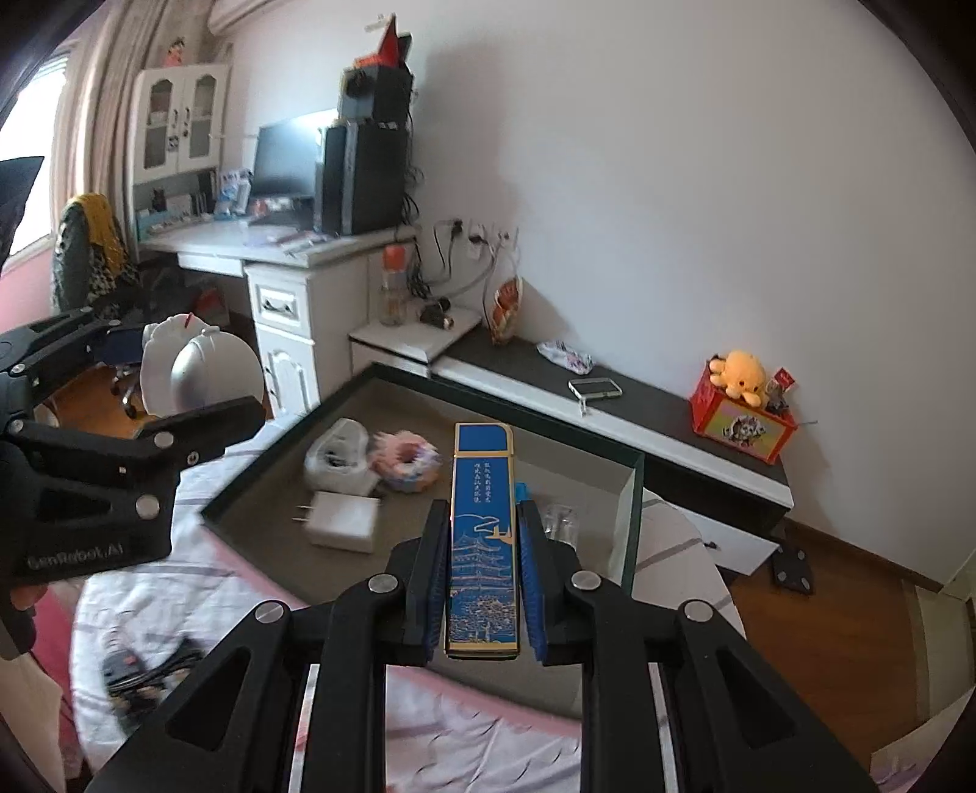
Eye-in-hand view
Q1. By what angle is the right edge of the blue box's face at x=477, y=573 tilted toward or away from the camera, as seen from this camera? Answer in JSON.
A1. {"direction": "none", "degrees": 0}

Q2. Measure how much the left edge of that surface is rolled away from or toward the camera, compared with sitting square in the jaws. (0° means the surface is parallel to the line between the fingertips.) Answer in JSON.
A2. {"direction": "none", "degrees": 0}

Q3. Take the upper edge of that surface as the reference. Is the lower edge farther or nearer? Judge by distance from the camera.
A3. Nearer

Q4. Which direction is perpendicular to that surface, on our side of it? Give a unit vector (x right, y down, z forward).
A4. [0.02, -0.76, -0.65]

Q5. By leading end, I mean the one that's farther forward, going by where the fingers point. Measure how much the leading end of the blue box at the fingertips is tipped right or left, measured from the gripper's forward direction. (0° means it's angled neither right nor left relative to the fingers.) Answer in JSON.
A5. {"direction": "none", "degrees": 0}

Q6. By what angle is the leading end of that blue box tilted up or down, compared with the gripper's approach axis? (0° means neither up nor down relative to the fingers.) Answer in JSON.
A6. {"direction": "up", "degrees": 29}

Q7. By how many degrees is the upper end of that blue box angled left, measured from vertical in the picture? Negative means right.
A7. 0

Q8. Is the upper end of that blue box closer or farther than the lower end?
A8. Farther

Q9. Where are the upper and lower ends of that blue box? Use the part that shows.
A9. x=482, y=422 and x=484, y=659

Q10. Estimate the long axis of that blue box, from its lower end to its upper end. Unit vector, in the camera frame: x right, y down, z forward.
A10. [-0.02, -0.65, 0.76]

